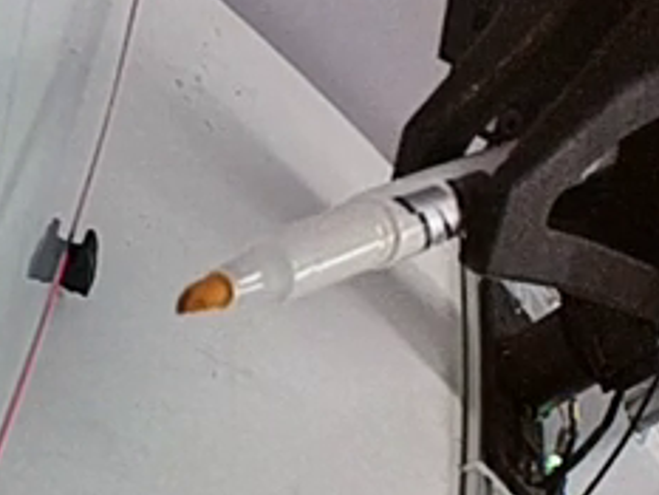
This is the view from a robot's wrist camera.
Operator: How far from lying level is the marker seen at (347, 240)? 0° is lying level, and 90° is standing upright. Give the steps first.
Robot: Ends: right (514, 161); left (179, 313)
Axis, left to right (right, down, forward): [0.63, -0.27, 0.73]
Up: [0.73, -0.53, -0.44]
Result: 16 degrees.
